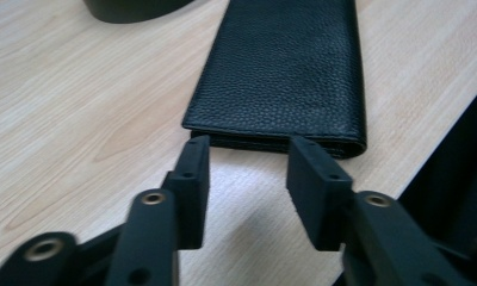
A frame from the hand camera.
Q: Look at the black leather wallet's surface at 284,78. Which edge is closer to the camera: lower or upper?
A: lower
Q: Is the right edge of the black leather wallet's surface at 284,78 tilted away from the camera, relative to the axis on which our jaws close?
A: no
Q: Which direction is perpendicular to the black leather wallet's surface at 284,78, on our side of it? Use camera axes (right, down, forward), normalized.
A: [-0.14, -0.56, -0.82]
